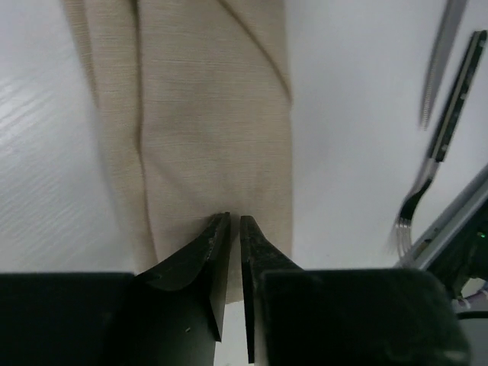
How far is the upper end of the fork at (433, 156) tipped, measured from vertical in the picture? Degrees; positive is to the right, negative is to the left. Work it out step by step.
Ends: upper (487, 30); lower (389, 259)
Result: 23
